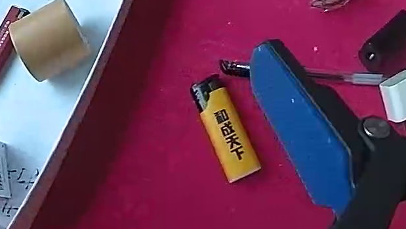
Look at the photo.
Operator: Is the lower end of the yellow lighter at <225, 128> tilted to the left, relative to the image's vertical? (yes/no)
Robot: No.
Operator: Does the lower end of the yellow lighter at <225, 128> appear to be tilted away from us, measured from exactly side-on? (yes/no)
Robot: No.
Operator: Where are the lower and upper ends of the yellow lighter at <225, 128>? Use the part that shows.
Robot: <244, 178> and <204, 78>
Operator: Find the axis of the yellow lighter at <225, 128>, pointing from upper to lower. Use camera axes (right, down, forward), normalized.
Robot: x=0.37, y=0.90, z=-0.23
